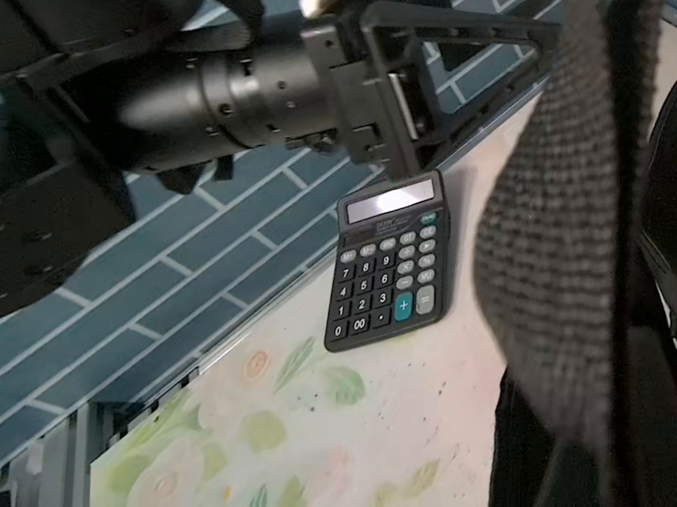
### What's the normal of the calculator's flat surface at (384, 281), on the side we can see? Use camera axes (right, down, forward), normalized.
[-0.55, -0.35, -0.76]

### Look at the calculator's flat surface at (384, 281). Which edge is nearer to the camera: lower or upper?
lower

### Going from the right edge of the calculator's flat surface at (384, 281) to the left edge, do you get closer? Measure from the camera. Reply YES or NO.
NO

